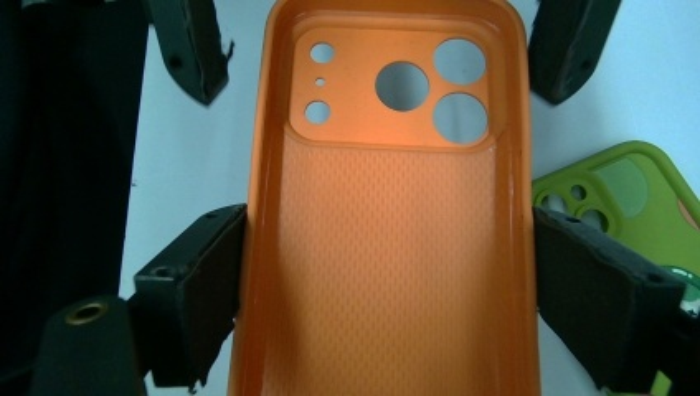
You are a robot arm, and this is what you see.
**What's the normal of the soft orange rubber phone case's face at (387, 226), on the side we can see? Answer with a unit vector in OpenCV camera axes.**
(0.00, -0.18, -0.98)

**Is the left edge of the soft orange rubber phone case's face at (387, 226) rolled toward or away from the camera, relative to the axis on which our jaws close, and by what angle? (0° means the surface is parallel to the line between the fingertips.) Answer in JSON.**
{"direction": "none", "degrees": 0}

